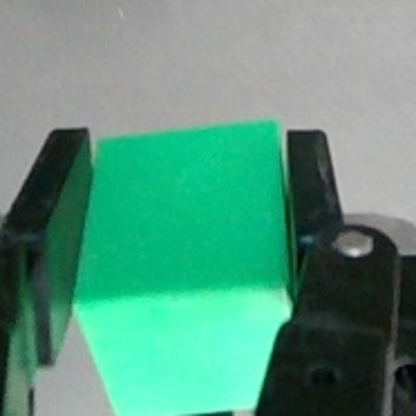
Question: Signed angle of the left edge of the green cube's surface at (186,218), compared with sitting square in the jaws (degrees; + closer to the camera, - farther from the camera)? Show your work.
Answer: Normal (right, down, forward): (-0.11, -0.61, -0.79)
Line between the fingertips: (1.00, -0.01, -0.05)
Result: -4

